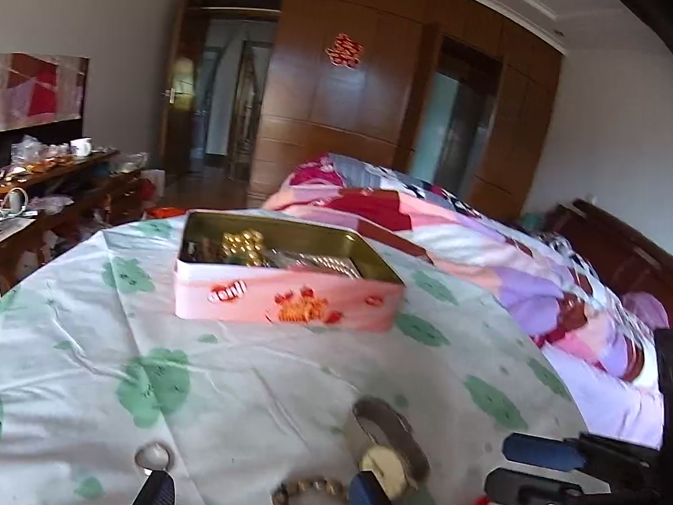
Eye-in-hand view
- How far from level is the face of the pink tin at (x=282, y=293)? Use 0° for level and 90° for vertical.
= 90 deg
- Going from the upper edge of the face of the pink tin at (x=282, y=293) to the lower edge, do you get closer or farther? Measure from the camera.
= Farther
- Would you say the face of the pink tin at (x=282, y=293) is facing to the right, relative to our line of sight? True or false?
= True
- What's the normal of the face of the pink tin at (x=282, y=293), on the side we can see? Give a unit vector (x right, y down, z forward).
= [0.31, 0.35, -0.89]
